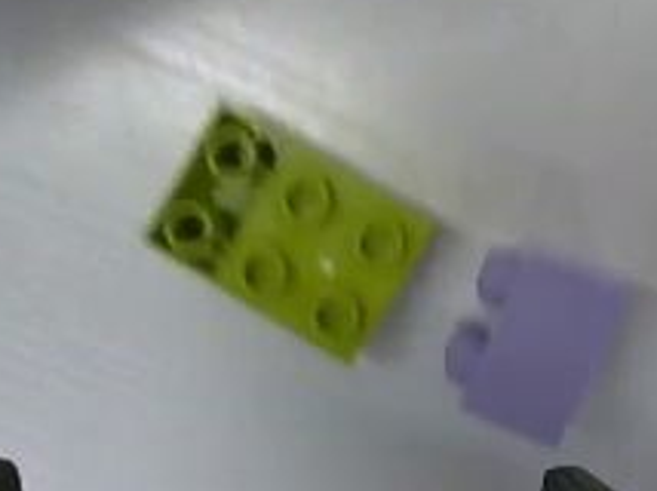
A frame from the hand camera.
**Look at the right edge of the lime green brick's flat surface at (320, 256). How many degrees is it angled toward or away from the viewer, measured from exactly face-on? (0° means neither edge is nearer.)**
toward by 7 deg

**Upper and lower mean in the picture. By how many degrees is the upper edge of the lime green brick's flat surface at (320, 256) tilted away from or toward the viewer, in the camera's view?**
toward by 3 deg

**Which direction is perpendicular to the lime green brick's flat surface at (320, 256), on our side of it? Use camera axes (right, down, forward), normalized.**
[-0.11, 0.05, -0.99]

